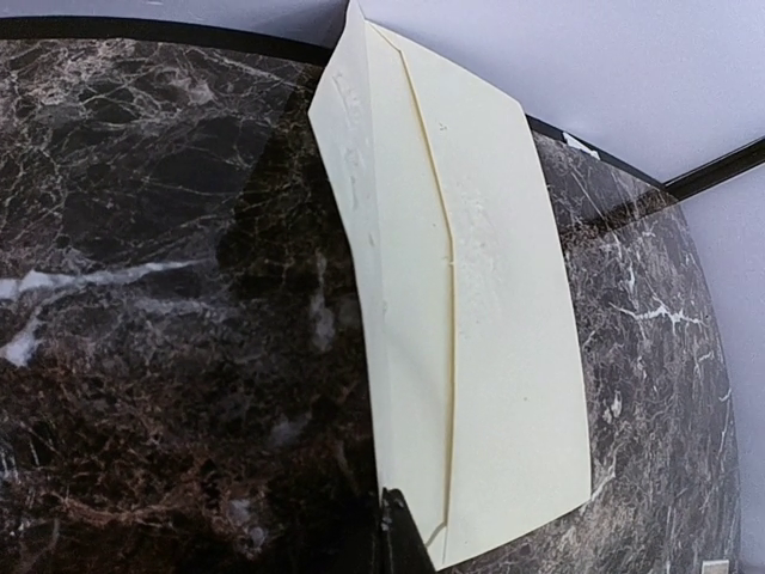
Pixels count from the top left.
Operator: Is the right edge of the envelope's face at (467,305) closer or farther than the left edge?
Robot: farther
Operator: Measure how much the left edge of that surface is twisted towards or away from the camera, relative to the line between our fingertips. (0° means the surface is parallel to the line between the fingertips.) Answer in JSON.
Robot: {"direction": "towards", "degrees": 34}
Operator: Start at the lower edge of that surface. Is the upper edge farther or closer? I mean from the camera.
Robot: farther
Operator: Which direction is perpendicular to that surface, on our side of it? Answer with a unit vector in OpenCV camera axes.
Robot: [0.56, -0.27, -0.78]
